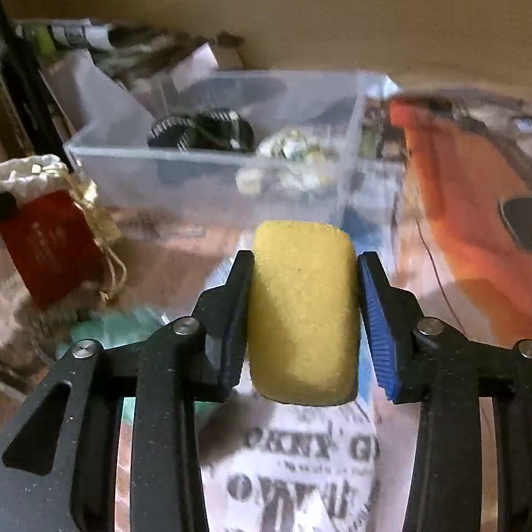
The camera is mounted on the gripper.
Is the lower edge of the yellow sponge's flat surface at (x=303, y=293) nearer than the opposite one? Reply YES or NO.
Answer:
YES
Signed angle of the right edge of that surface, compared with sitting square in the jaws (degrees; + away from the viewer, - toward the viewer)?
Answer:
-4
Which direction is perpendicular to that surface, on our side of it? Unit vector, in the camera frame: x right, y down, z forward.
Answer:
(-0.16, -0.56, -0.82)
